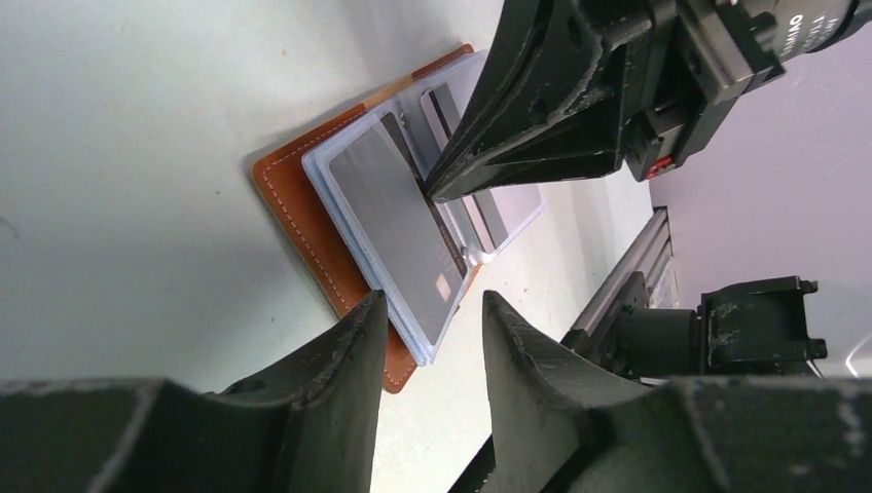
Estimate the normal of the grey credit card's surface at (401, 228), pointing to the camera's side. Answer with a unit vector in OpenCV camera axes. (0.84, -0.15, -0.52)
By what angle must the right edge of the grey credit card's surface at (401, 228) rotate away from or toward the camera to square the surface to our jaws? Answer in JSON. {"turn": "toward", "degrees": 57}
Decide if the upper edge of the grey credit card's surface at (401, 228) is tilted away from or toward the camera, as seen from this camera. Away.
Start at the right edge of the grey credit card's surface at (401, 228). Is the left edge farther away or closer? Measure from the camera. Closer.
